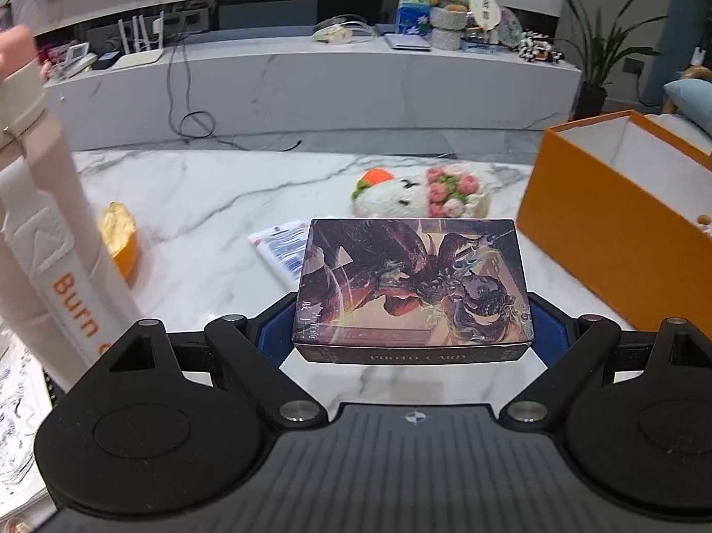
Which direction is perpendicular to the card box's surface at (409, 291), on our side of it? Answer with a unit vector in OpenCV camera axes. [-0.11, -0.49, -0.86]
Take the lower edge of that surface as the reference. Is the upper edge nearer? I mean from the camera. no
